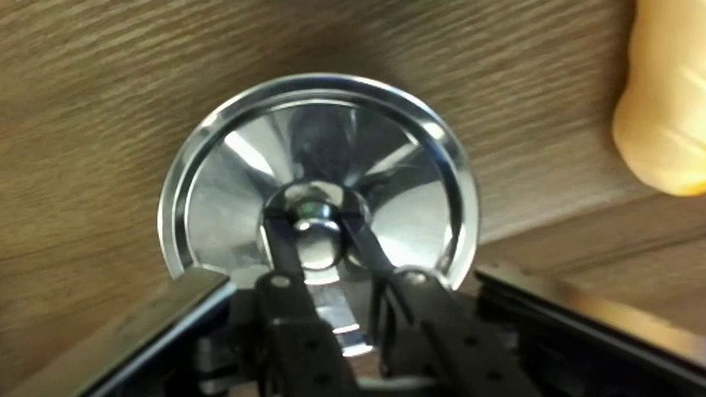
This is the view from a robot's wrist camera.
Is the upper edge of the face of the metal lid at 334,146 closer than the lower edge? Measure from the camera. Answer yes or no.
Yes.
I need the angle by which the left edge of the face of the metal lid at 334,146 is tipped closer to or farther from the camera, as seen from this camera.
Closer by 6 degrees.
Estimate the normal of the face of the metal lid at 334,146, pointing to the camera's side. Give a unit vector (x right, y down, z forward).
(0.13, 0.38, -0.92)
